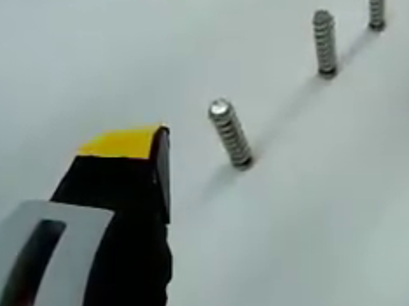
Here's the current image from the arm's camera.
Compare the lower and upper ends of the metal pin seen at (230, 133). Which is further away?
lower
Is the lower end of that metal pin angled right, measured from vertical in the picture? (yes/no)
yes
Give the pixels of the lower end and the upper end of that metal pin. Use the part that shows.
(246, 166) and (216, 100)
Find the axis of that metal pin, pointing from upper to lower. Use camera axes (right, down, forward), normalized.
x=0.30, y=0.57, z=0.77
